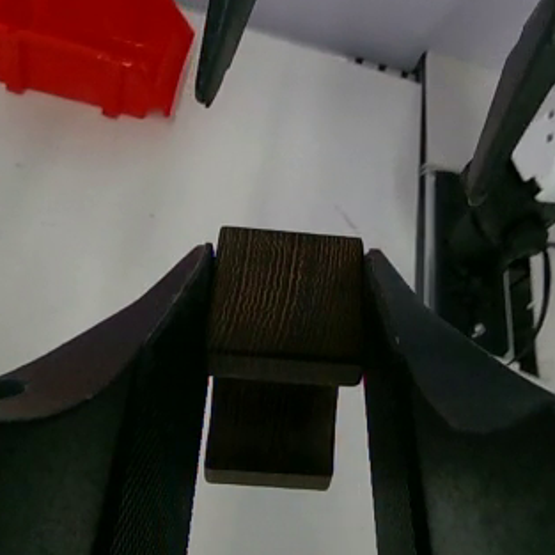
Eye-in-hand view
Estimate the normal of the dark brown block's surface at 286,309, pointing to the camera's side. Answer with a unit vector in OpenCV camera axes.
(0.04, -0.57, -0.82)

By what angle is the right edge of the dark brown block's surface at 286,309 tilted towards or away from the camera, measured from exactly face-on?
away by 3°

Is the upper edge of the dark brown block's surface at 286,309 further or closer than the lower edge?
further

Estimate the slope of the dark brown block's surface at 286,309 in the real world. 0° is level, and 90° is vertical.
14°

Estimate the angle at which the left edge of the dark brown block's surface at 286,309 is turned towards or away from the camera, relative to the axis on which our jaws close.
towards by 4°

